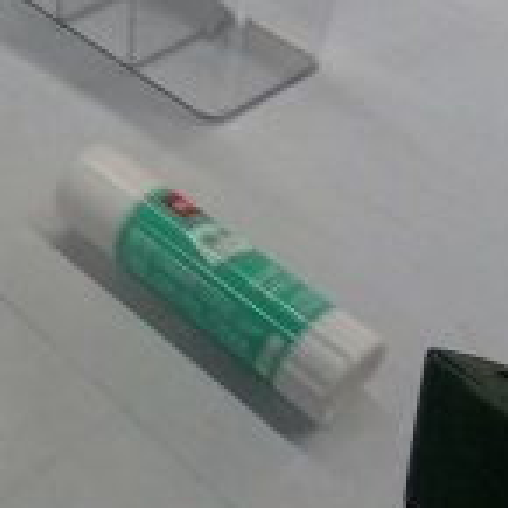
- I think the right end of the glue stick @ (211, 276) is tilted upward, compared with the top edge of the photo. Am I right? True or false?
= false
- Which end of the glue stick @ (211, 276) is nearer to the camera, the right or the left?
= right
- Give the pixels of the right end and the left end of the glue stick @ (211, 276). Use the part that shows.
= (353, 389) and (71, 166)
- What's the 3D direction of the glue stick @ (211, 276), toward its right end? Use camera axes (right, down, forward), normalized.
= [0.74, 0.57, -0.36]
